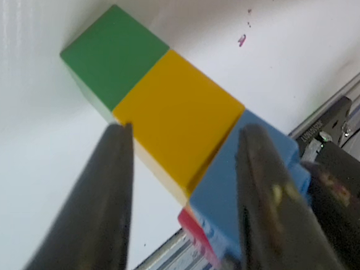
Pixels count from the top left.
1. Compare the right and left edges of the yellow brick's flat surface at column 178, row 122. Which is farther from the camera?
left
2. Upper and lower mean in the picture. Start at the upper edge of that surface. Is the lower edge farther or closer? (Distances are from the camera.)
closer
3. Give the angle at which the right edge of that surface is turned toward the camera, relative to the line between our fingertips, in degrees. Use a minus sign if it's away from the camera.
14
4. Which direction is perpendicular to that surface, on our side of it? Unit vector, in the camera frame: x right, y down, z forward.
(-0.26, -0.28, -0.92)
